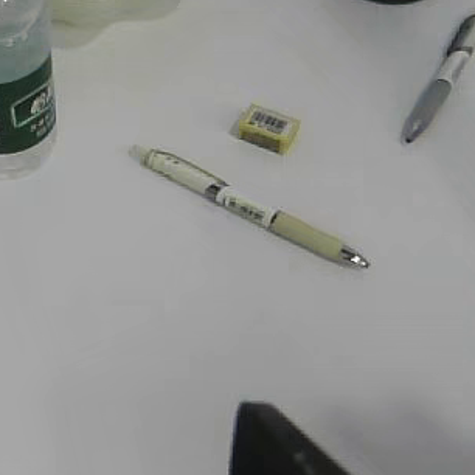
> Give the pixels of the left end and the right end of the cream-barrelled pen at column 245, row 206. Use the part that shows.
column 132, row 147 and column 367, row 268
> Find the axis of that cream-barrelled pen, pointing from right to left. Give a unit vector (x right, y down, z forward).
(-0.86, -0.47, 0.21)
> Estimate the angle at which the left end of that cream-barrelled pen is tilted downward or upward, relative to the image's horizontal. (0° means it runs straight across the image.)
Up by 27°.
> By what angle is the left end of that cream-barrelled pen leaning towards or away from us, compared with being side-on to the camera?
Away by 13°.
